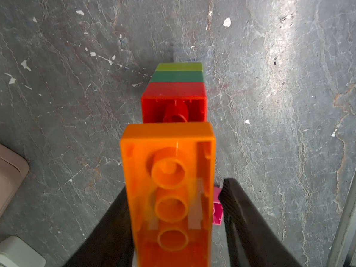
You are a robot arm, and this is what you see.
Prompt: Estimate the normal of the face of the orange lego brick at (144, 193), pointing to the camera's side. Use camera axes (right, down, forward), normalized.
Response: x=0.05, y=0.46, z=-0.89

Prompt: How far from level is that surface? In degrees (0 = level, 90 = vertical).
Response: 8 degrees.

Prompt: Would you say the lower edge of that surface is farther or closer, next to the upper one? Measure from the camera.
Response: Farther.

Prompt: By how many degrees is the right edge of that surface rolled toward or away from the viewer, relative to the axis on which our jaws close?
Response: Away by 4 degrees.

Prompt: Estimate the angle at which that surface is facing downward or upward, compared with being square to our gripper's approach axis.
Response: Up by 13 degrees.

